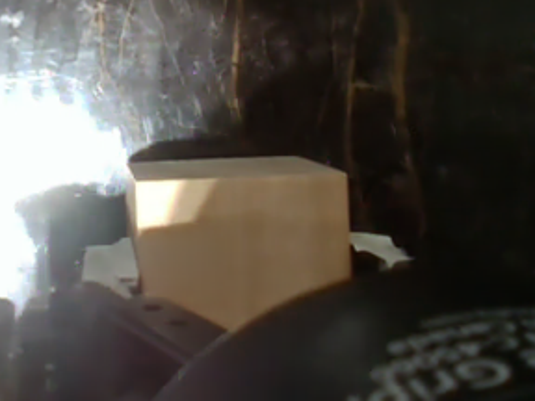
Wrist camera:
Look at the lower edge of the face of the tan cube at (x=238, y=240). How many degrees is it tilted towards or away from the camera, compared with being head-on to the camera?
away from the camera by 6 deg
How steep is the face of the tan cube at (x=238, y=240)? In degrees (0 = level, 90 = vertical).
5 deg
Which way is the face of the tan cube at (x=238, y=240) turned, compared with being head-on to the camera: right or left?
right
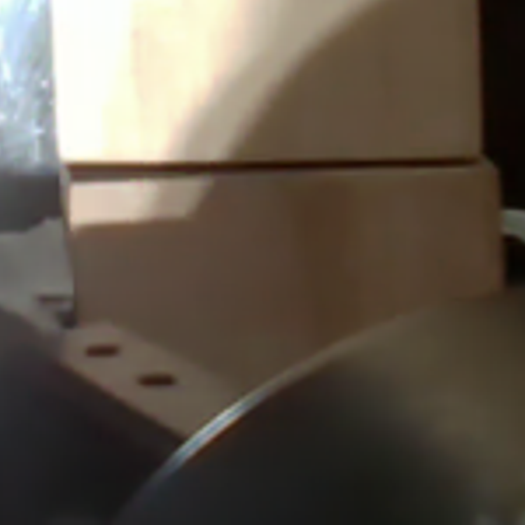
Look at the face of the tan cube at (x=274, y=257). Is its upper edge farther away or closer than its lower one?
closer
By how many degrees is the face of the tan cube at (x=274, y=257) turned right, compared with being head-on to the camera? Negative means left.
8
